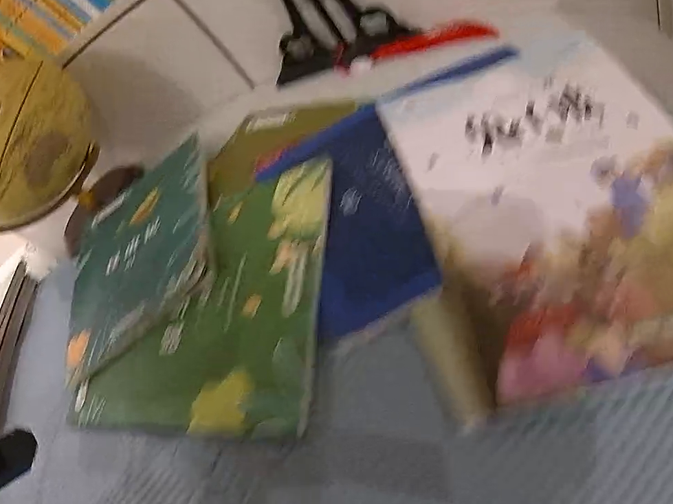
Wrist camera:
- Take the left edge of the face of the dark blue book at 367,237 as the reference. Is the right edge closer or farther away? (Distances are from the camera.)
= closer
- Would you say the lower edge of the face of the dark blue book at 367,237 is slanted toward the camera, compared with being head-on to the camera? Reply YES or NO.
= YES
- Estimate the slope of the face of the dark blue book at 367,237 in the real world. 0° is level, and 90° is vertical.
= 0°
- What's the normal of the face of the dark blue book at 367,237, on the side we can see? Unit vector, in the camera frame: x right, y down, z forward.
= (-0.41, -0.53, -0.74)
